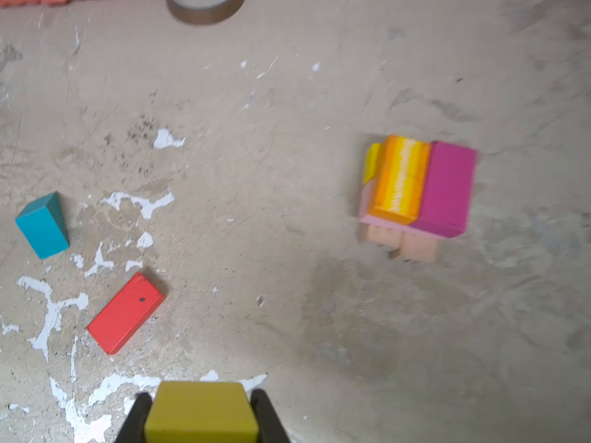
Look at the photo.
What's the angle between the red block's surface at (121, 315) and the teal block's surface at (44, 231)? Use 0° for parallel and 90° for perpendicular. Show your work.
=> Normal (right, down, forward): [0.21, -0.34, -0.92]
Other normal: [0.48, 0.37, -0.79]
Result: 45°
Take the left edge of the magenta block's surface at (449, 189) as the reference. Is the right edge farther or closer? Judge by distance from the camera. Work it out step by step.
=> Normal (right, down, forward): [0.22, -0.34, -0.92]
Result: Farther
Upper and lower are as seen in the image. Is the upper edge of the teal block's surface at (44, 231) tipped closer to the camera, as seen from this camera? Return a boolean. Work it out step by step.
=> Normal (right, down, forward): [0.48, 0.37, -0.79]
Result: True
